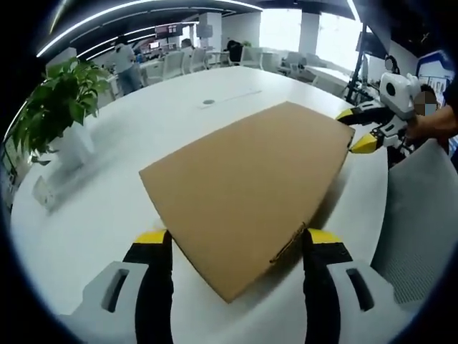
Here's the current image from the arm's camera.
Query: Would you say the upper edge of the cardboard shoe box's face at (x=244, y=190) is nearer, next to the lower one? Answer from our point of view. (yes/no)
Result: No.
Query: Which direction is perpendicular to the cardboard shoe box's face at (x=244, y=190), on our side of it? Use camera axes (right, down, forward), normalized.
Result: x=-0.04, y=-0.68, z=-0.74
